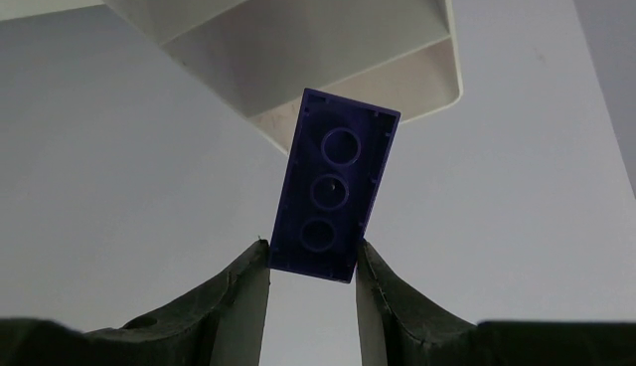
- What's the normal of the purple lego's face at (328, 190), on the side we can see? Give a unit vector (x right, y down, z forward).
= (0.00, 0.26, -0.97)
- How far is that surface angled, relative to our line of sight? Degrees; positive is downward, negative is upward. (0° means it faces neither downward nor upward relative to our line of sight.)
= 16
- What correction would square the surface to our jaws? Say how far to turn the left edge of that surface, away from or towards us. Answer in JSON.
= {"turn": "away", "degrees": 2}
